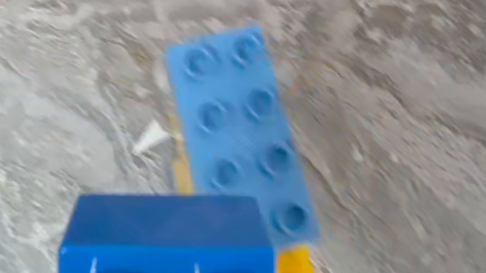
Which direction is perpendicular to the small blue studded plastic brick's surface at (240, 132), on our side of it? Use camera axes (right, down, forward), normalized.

(0.09, -0.07, -0.99)

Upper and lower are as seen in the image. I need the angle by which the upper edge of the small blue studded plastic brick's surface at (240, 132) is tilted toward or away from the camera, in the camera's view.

4 degrees away.

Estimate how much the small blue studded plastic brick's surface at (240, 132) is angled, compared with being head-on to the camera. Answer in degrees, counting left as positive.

-5

